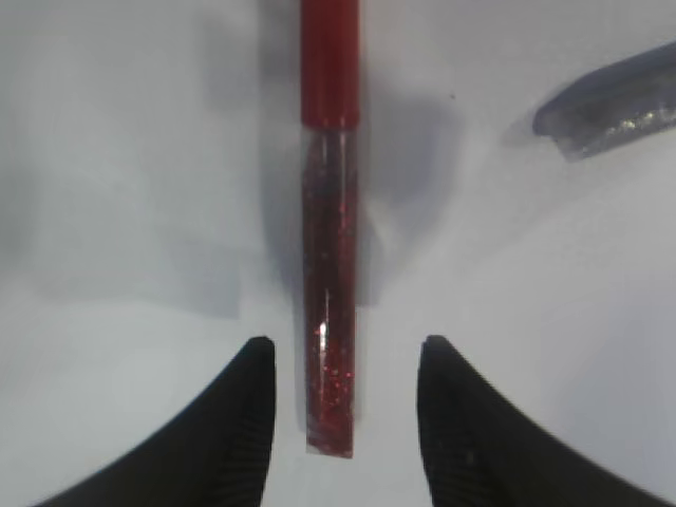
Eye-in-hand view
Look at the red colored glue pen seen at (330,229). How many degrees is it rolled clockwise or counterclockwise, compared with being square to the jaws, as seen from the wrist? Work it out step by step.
Ends: upper (329,0); lower (330,456)
Axis, lower to upper (right, down, forward): x=0.00, y=-0.93, z=-0.37
Fingers: x=0.01, y=-0.39, z=0.92
Result: 0°

